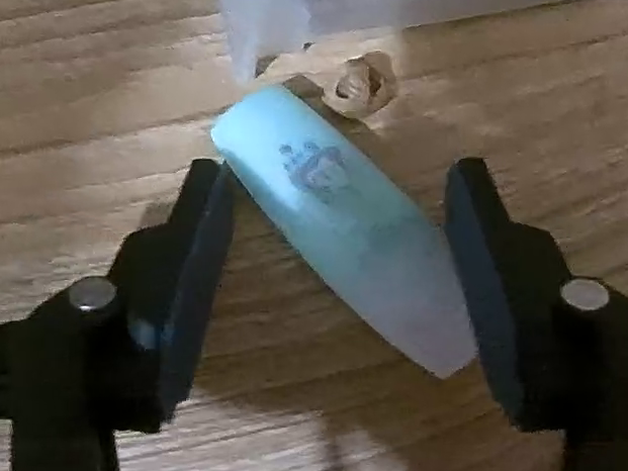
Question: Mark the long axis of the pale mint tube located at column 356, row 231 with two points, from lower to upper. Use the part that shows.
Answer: column 473, row 359 and column 243, row 97

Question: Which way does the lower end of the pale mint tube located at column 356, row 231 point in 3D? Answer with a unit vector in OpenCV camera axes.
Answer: (0.64, 0.77, -0.07)

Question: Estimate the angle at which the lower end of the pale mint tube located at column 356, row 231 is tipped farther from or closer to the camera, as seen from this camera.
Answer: 2° closer

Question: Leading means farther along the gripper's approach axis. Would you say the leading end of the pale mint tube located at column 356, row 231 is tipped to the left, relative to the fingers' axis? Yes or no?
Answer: yes

